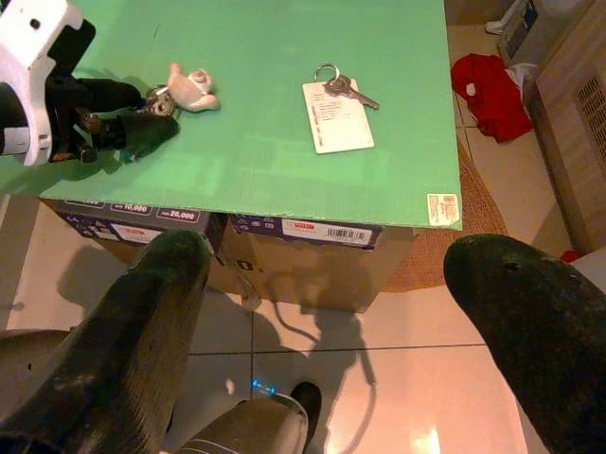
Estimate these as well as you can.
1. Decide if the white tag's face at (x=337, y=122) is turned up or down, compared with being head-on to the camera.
up
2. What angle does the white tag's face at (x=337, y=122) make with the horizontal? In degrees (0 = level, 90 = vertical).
1°
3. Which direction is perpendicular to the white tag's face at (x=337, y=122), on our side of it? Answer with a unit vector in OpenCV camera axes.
(0.01, -0.40, -0.92)
